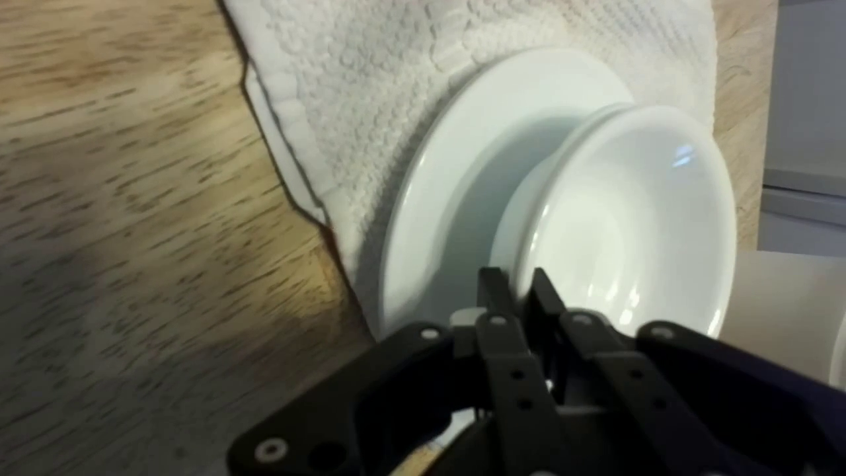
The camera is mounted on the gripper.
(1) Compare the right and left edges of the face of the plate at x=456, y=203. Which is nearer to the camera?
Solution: left
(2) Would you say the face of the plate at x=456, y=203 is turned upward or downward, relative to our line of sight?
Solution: down
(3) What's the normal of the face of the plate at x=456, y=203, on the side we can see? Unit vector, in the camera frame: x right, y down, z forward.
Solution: (0.66, 0.22, -0.72)
